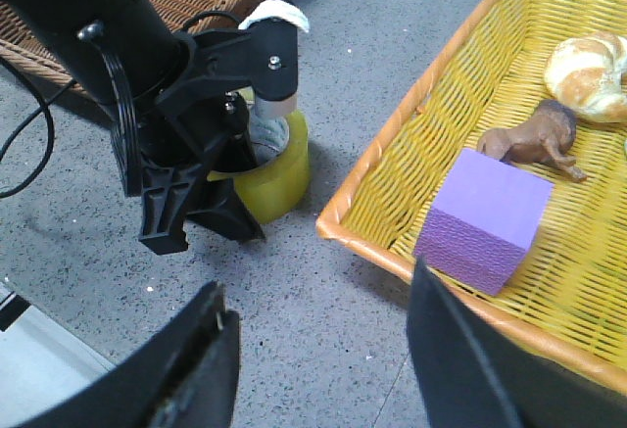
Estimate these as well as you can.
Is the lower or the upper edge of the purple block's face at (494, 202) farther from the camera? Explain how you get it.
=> Normal (right, down, forward): x=0.02, y=-0.58, z=-0.82
Result: upper
